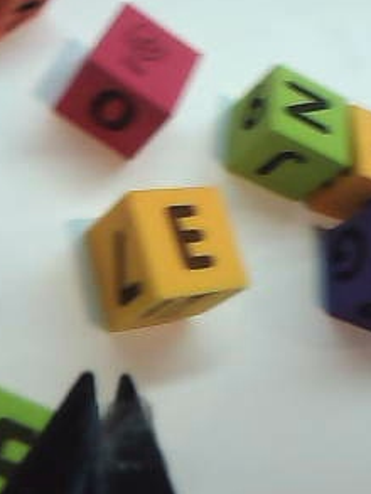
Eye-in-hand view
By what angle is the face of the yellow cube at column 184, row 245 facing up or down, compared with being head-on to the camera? Up by 25°
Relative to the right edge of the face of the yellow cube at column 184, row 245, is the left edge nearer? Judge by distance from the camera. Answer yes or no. Yes
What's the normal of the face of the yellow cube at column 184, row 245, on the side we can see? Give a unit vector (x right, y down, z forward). (0.50, -0.37, -0.79)
